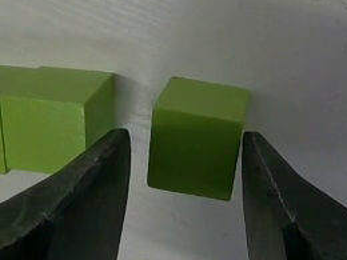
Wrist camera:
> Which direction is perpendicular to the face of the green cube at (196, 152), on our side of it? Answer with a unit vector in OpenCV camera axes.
[-0.21, 0.35, -0.91]
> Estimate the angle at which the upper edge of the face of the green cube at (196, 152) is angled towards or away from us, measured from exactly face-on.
towards by 23°
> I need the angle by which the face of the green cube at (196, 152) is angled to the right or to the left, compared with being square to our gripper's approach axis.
left by 10°
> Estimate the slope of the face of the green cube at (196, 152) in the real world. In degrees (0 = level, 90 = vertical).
4°
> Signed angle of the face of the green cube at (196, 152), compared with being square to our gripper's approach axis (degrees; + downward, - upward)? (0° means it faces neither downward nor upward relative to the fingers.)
-35
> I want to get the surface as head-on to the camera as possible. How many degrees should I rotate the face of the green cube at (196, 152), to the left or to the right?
turn it right by 10°
